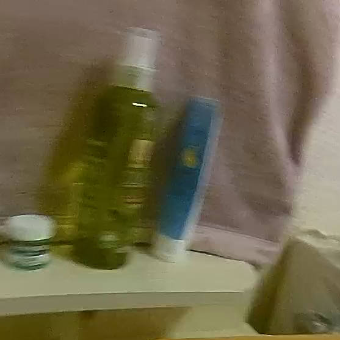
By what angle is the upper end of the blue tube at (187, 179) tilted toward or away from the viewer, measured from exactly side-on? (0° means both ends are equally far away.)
4 degrees toward
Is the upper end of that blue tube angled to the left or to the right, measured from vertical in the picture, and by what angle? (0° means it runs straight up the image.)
13 degrees right
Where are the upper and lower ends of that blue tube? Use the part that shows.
(207, 98) and (168, 260)
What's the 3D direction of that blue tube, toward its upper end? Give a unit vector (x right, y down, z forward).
x=0.22, y=-0.98, z=-0.06
